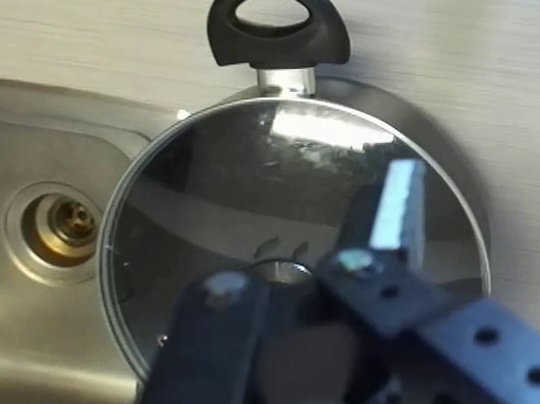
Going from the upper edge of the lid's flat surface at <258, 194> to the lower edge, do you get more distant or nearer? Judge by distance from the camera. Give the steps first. Normal (right, down, forward): x=-0.32, y=0.43, z=-0.85
Result: More distant.
